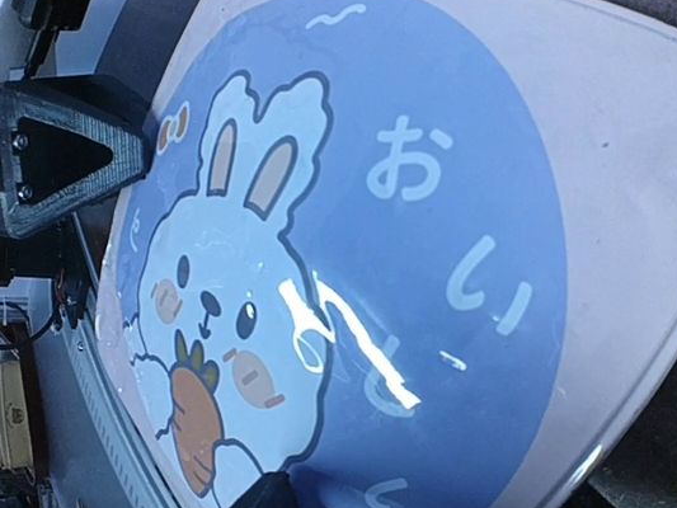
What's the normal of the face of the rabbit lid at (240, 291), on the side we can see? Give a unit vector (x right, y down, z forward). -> x=-0.63, y=-0.07, z=-0.77
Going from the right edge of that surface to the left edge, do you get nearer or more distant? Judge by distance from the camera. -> More distant.
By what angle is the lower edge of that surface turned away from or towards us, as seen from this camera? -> 0°.
